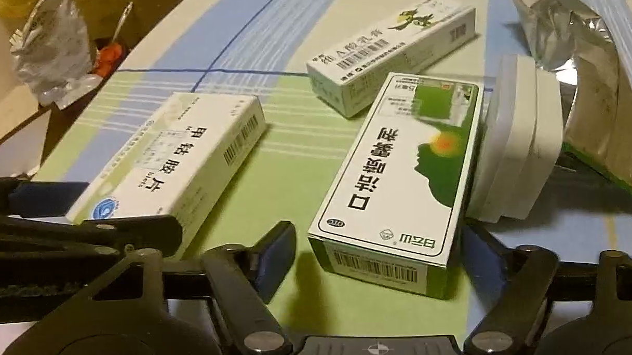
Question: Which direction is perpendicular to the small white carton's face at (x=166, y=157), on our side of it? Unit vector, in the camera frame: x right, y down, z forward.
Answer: x=-0.15, y=-0.67, z=-0.72

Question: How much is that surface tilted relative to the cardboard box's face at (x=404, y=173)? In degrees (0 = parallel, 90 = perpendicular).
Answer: 3°.

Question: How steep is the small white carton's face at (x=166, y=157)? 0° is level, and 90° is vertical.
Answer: 6°.

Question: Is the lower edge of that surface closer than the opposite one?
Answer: Yep.

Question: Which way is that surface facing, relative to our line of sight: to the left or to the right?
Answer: Left.

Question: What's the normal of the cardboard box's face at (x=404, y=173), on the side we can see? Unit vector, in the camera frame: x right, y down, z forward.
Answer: x=-0.20, y=-0.65, z=-0.73

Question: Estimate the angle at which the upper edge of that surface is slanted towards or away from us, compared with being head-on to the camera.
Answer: Away by 41°.

